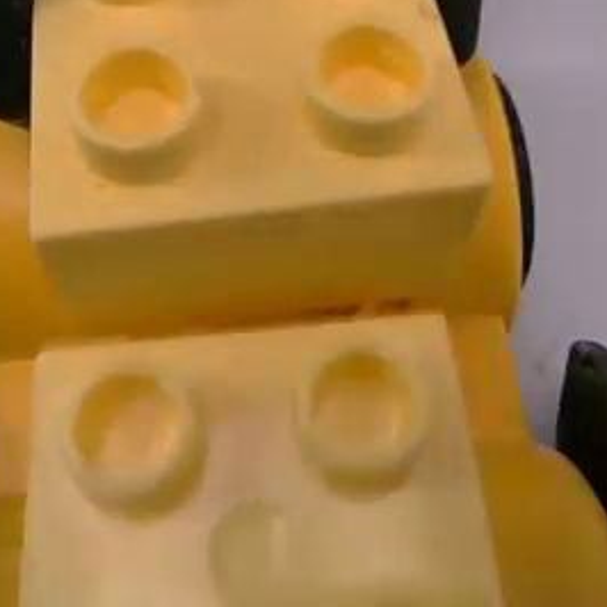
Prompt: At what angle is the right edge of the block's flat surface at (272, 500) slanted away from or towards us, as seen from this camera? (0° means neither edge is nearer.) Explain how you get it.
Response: Normal (right, down, forward): x=-0.03, y=-0.39, z=-0.92
Result: Towards us by 4°

